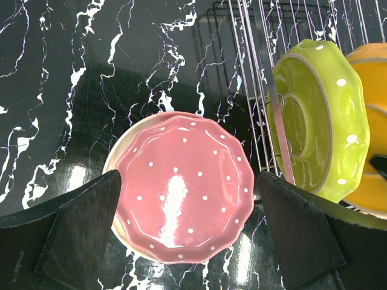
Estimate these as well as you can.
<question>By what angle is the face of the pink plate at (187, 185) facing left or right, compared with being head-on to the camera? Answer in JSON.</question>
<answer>{"direction": "right", "degrees": 16}</answer>
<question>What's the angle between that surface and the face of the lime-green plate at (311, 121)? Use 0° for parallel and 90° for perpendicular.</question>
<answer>76 deg.</answer>
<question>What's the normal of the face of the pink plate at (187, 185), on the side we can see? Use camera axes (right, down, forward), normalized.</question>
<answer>[0.30, -0.07, -0.95]</answer>
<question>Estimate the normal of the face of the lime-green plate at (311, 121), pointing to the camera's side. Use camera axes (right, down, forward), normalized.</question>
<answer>[-0.98, 0.17, -0.08]</answer>
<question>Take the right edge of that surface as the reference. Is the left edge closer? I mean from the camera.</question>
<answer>No.</answer>
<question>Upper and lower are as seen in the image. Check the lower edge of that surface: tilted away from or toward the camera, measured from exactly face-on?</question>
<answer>Away.</answer>
